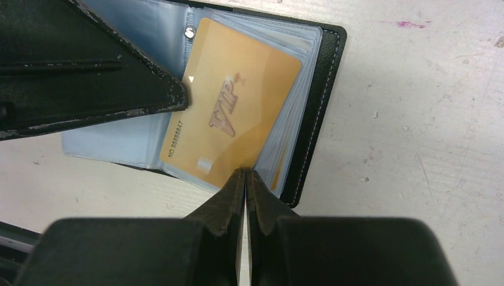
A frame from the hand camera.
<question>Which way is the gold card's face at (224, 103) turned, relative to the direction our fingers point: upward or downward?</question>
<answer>upward</answer>
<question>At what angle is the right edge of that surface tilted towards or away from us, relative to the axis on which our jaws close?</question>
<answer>9° towards us</answer>
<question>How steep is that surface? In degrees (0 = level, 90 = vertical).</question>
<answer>1°</answer>
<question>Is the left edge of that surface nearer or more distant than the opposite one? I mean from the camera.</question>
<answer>more distant</answer>
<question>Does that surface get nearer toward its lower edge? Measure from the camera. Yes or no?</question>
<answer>no</answer>
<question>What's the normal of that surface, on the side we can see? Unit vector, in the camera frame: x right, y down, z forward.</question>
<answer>[-0.15, 0.29, -0.94]</answer>
